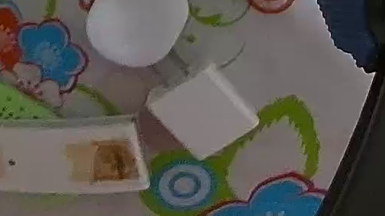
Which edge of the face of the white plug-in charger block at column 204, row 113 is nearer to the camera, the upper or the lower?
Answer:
Upper
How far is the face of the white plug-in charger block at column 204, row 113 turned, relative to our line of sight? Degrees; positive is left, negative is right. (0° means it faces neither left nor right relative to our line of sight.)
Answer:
-2
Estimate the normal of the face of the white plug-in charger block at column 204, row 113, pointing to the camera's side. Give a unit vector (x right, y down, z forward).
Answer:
(0.00, 0.39, -0.92)
